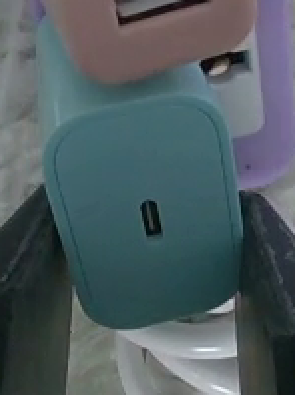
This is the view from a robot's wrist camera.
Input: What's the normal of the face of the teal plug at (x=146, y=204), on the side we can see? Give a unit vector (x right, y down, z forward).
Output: x=0.16, y=0.55, z=-0.82
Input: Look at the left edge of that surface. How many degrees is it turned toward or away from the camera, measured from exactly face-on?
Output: 11 deg toward.
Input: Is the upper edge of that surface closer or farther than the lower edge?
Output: Closer.
